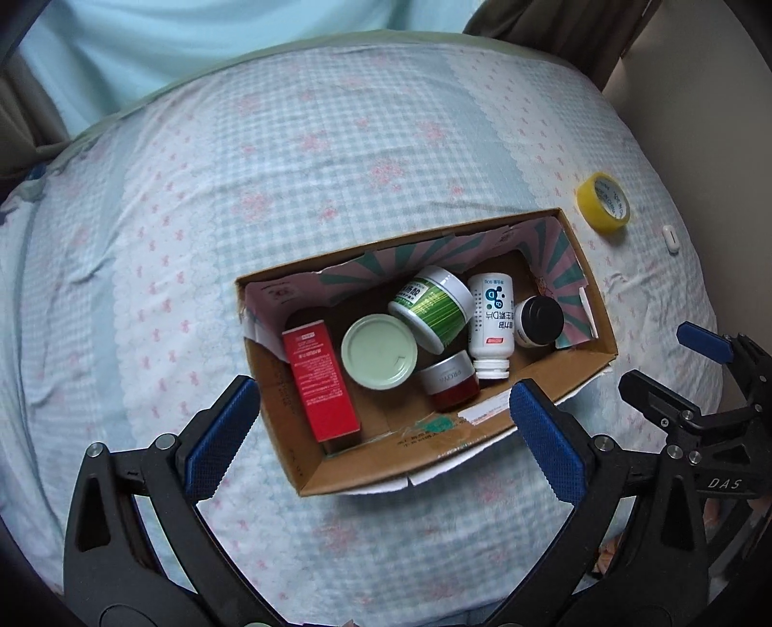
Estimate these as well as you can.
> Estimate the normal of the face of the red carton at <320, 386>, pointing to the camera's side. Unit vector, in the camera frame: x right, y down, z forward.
(0.09, -0.19, -0.98)
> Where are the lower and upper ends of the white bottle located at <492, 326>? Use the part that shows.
<490, 379> and <492, 272>
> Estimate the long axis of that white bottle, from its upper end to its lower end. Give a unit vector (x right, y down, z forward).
(-0.04, 1.00, -0.06)
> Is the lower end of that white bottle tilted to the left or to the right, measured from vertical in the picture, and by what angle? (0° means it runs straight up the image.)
1° to the left.
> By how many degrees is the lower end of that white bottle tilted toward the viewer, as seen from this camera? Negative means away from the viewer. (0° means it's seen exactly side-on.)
2
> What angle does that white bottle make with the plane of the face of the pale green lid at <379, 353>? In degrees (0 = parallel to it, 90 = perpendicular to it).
9°.
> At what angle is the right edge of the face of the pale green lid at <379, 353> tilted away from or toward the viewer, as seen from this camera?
8° away from the viewer.
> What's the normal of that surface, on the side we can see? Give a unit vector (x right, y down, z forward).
(0.16, -0.20, -0.97)
